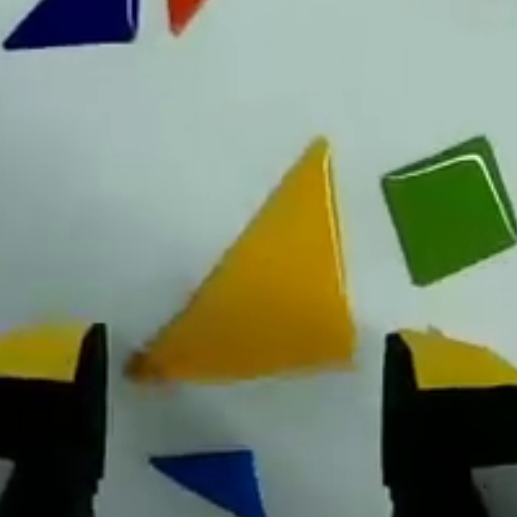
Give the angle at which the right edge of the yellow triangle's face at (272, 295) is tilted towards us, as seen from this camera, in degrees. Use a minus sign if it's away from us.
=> 1
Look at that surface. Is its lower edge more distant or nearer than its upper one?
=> more distant
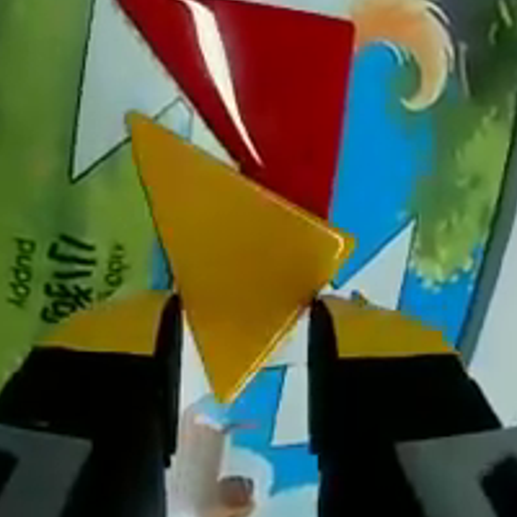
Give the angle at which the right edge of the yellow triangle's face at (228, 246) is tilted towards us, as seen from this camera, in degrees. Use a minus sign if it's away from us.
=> -3
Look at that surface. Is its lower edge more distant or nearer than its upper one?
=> more distant
